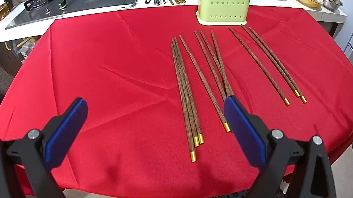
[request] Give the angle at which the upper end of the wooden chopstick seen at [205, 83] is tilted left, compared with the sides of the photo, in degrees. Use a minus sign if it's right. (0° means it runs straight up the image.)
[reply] 27
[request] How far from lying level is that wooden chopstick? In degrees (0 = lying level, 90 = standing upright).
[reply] 1 degree
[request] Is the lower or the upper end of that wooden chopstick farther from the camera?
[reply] upper
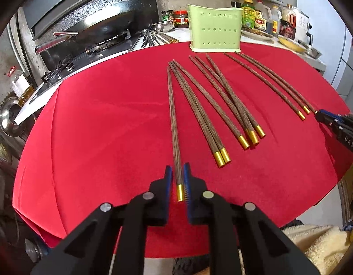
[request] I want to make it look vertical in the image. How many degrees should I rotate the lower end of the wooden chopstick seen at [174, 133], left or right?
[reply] turn it left by 6 degrees
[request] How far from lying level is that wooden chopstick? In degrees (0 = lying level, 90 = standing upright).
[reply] 0 degrees
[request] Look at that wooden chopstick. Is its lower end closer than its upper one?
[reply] yes
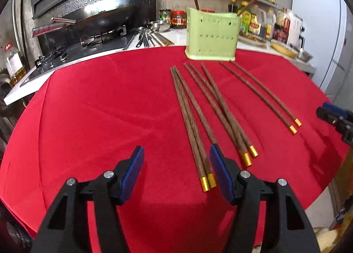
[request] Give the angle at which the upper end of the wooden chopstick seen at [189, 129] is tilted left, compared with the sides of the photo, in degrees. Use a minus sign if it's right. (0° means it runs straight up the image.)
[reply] 16
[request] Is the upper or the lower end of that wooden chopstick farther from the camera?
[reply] upper
